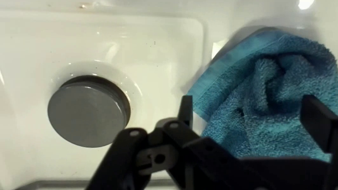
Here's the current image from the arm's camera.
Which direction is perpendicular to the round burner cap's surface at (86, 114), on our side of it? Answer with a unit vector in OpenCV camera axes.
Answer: [-0.08, 0.47, -0.88]
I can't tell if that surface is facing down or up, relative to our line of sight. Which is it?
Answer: Down
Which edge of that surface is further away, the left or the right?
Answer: Left
